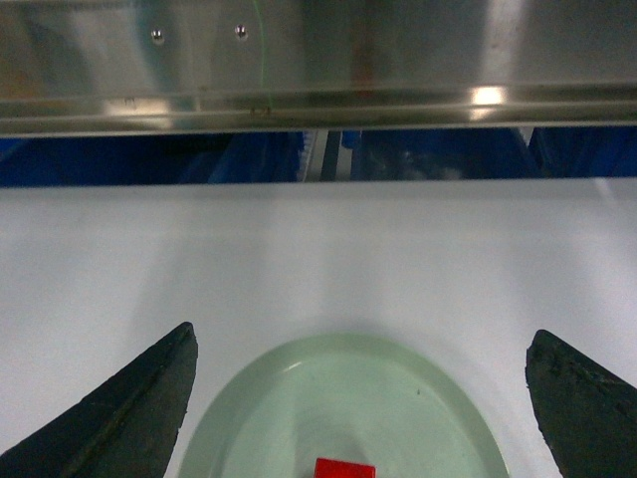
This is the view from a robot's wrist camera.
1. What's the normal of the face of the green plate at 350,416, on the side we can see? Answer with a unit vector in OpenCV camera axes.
[-0.09, -0.60, -0.79]
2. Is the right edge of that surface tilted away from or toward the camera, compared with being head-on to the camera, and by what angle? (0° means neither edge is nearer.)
1° toward
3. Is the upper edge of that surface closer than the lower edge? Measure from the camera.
no
